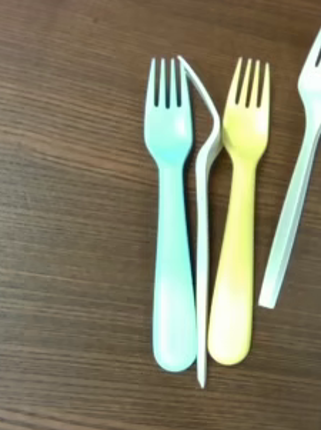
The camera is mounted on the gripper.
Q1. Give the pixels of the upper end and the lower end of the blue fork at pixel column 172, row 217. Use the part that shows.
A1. column 168, row 59 and column 176, row 370

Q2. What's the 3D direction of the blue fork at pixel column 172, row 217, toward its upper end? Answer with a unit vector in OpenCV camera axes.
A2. x=-0.02, y=-0.99, z=0.17

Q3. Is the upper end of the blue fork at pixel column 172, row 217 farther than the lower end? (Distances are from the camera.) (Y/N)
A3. Y

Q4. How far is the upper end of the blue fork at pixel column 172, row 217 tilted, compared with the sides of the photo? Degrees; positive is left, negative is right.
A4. 2

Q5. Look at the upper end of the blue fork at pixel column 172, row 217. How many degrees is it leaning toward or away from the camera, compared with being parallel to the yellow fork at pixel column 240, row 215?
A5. Toward by 2 deg.

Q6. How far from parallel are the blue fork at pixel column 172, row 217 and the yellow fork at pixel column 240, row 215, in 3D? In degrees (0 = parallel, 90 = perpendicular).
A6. 7 deg.

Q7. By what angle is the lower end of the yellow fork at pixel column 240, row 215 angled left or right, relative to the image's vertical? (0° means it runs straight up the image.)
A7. Left by 5 deg.

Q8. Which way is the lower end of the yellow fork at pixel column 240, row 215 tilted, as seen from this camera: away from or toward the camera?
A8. Toward.

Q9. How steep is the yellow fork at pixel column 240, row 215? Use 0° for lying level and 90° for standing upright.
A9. 1 deg.

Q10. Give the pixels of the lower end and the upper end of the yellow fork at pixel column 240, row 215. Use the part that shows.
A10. column 228, row 365 and column 252, row 60

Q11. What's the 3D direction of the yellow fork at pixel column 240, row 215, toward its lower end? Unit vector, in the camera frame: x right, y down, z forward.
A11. x=-0.11, y=0.97, z=-0.20

